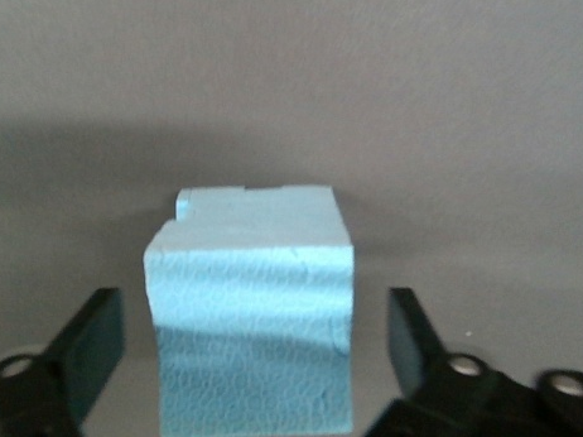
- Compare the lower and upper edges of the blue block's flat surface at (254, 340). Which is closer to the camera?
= upper
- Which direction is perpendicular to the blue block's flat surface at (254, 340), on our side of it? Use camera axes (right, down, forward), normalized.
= (0.07, 0.28, -0.96)
